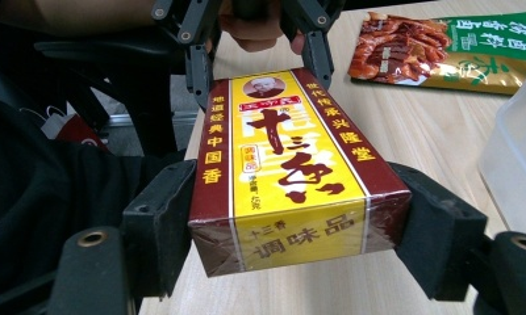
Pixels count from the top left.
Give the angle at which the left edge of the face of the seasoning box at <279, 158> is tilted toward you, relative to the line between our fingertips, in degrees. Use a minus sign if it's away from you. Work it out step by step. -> Normal (right, down, forward): x=-0.10, y=-0.78, z=-0.62
Line between the fingertips: x=1.00, y=0.01, z=0.02
Result: -6
